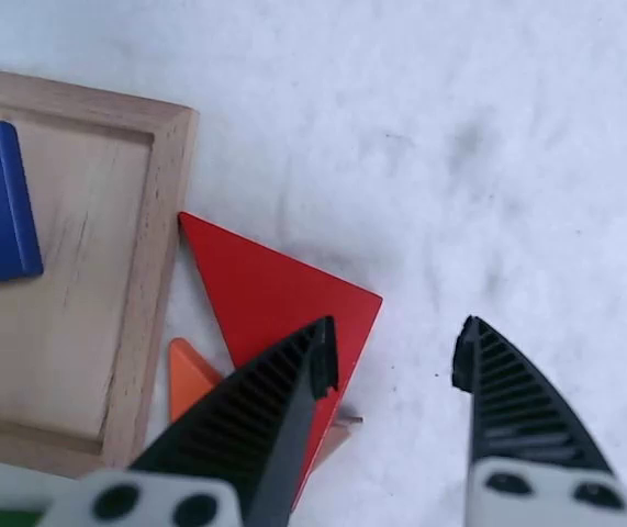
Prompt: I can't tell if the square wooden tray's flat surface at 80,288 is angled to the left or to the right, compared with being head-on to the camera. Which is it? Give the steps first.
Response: Normal (right, down, forward): [-0.10, 0.04, -0.99]
Result: To the left

